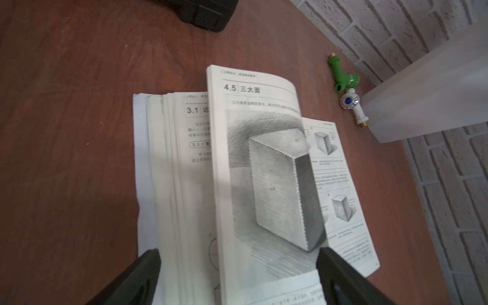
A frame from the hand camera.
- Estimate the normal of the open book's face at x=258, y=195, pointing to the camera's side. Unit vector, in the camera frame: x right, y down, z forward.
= [0.41, -0.31, -0.86]
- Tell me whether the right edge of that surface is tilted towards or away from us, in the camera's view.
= Away.
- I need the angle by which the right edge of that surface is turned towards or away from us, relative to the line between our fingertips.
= 23 degrees away.
